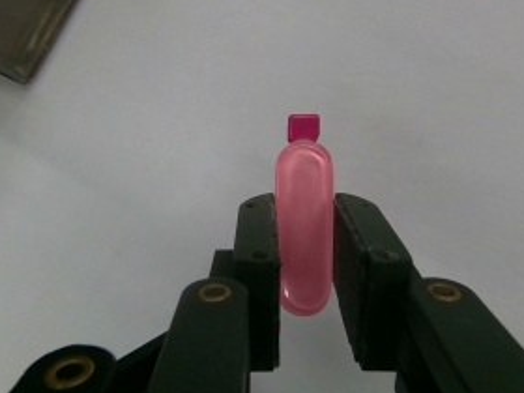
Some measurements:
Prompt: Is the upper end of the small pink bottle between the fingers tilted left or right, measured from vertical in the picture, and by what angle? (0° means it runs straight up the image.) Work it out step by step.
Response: Ends: upper (302, 114); lower (310, 315)
Result: 2° left

